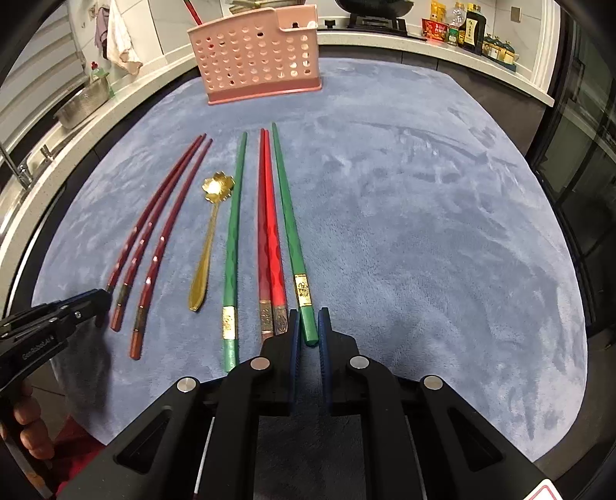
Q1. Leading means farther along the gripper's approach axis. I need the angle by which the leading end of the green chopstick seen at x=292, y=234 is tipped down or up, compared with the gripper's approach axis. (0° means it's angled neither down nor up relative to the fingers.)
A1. 43 deg up.

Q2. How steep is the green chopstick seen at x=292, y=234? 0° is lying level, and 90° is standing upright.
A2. 1 deg.

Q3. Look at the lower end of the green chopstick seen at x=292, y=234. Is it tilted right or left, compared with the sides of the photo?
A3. Right.

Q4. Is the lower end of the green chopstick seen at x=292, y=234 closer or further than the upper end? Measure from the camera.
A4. Closer.

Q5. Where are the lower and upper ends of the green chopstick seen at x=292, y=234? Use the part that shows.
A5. x=313, y=346 and x=273, y=122

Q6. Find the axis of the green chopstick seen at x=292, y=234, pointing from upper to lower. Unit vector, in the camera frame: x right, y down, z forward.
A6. (0.18, 0.82, -0.55)

